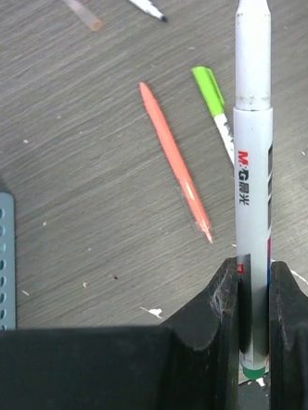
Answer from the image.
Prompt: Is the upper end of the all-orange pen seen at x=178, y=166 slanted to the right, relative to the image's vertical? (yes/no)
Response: no

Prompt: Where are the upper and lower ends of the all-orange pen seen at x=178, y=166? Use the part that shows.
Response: x=141, y=82 and x=212, y=242

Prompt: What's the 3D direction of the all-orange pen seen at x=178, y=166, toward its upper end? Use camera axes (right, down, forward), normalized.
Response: (-0.40, -0.91, -0.01)

